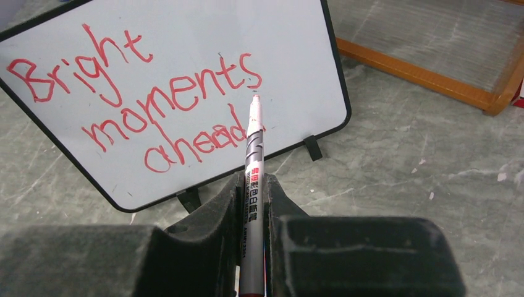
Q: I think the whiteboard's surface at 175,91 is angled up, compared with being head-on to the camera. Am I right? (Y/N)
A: N
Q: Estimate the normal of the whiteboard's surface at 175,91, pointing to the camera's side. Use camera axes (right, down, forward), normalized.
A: x=0.13, y=0.48, z=-0.87
